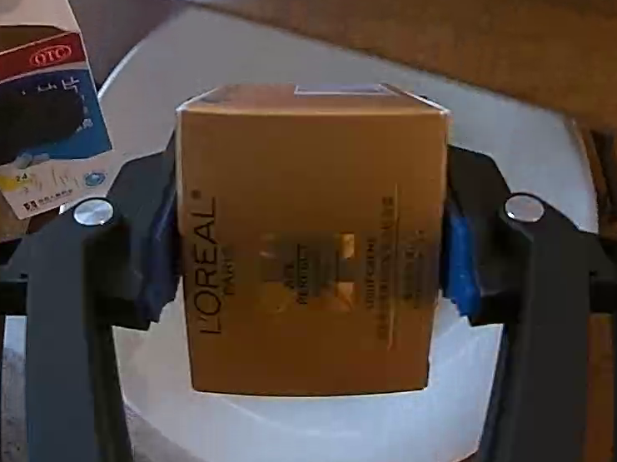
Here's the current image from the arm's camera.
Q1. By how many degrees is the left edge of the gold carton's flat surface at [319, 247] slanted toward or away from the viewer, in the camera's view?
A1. Toward the viewer by 2°

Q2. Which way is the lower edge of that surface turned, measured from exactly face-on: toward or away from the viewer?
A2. Away from the viewer

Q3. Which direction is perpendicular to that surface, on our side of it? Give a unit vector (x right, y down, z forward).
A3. [0.01, 0.28, -0.96]

